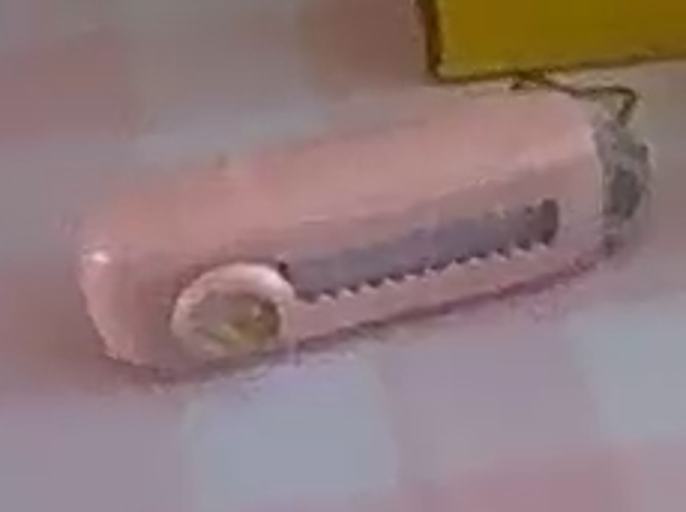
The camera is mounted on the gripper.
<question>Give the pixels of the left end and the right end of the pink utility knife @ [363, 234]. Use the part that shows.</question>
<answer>[85, 310] and [643, 160]</answer>
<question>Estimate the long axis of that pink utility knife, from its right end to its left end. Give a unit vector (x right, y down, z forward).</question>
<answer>(-0.95, 0.26, -0.15)</answer>
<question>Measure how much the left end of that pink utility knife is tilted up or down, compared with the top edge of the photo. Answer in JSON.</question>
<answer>{"direction": "down", "degrees": 15}</answer>
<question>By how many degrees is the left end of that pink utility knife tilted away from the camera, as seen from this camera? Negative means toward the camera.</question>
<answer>-10</answer>
